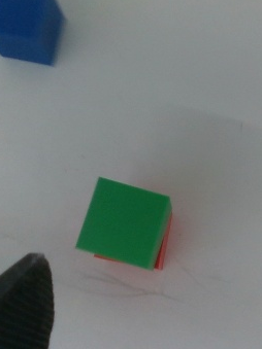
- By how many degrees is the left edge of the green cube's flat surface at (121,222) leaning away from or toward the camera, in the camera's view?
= away by 1 degree
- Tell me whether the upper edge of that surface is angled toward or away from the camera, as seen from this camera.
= away
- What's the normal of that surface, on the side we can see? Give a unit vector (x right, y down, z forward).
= x=0.00, y=-0.29, z=-0.96
